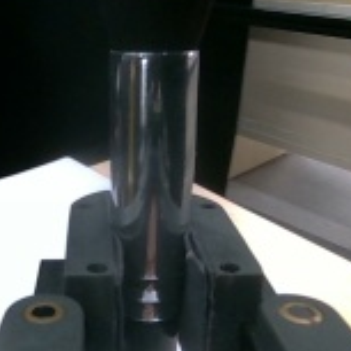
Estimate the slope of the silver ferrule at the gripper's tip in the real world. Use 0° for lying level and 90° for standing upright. 80 deg
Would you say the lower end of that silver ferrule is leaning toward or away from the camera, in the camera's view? away
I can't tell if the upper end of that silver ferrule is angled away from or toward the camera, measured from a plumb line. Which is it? away
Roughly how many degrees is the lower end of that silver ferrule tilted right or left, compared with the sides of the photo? 2 deg left
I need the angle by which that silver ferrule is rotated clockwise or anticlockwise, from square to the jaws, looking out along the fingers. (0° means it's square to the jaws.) 0 deg
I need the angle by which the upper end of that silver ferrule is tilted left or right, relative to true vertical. 0 deg
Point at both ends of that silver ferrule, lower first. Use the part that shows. column 148, row 320 and column 159, row 51
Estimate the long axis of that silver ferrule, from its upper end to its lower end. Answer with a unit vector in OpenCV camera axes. (-0.05, 0.97, 0.25)
